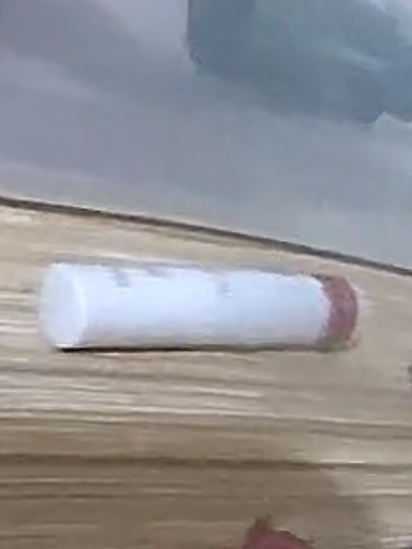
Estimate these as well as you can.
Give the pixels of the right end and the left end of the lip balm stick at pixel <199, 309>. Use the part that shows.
<357, 312> and <39, 308>

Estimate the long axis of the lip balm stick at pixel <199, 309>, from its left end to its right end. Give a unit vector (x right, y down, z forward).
[0.73, 0.01, 0.69]

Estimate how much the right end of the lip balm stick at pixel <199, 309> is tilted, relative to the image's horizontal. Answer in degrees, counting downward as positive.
1

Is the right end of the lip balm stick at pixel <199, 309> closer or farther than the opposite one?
Farther.

